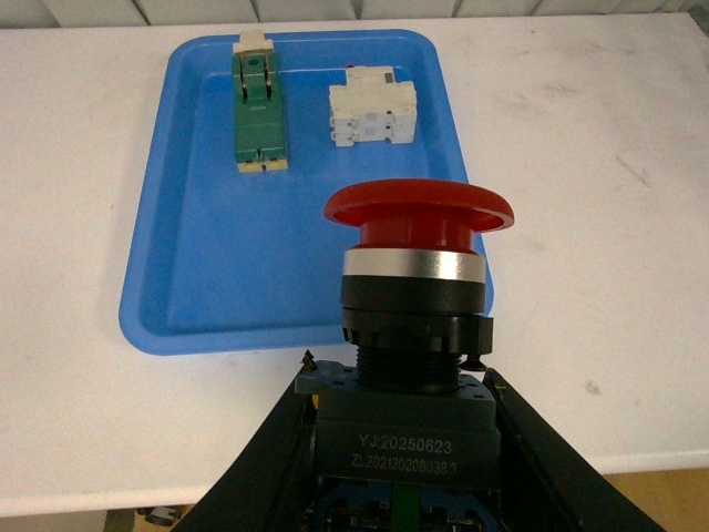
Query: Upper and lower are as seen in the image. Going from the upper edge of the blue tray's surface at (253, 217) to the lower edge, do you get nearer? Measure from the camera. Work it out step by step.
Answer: Normal (right, down, forward): [0.00, -0.47, -0.88]
Result: yep
